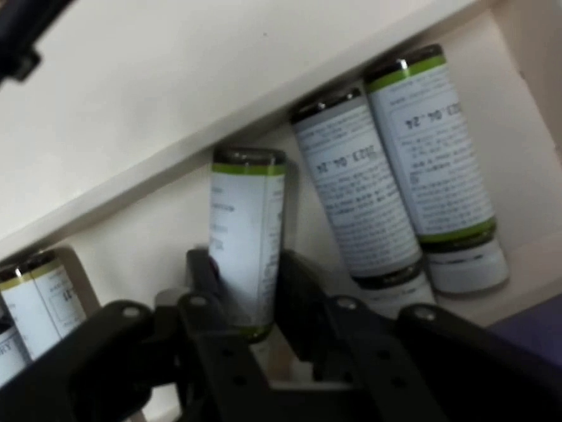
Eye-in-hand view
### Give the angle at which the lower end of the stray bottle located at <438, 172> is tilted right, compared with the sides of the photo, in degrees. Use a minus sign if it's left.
18

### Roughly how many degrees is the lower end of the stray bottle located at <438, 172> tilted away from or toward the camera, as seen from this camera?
away by 14 degrees

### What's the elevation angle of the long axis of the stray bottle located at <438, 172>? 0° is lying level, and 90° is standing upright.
4 degrees

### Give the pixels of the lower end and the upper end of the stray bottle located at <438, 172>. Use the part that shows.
<477, 291> and <400, 56>

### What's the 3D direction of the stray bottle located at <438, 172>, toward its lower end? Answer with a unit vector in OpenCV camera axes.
x=0.35, y=0.91, z=0.21

